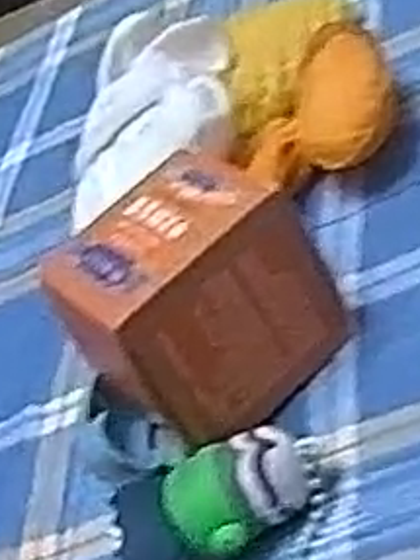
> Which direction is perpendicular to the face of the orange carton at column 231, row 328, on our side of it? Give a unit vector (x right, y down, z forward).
[0.47, 0.27, -0.84]
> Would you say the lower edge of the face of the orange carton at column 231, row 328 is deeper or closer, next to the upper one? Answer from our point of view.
deeper
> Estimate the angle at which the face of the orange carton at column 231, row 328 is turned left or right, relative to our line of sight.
right by 31°
